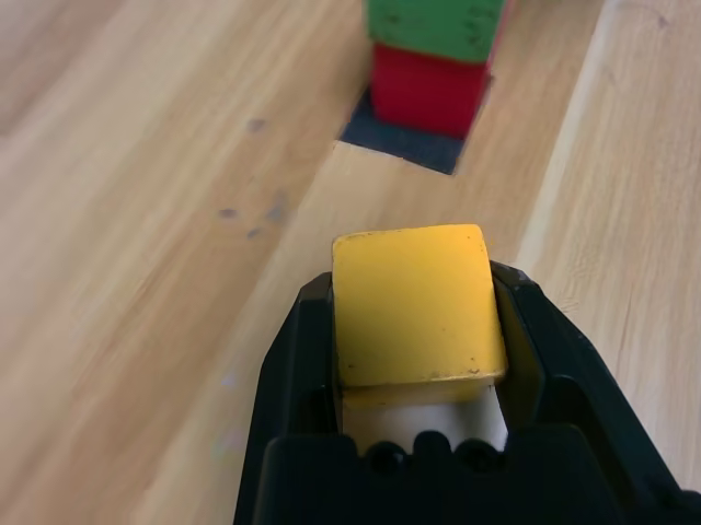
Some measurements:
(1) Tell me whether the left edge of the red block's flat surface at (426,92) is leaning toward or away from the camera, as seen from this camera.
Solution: Away
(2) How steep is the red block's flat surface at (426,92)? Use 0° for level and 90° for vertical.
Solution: 89 degrees
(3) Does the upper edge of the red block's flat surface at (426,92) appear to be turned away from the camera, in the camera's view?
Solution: No
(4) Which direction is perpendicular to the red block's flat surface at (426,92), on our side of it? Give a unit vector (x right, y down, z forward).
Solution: x=-0.33, y=0.86, z=-0.38
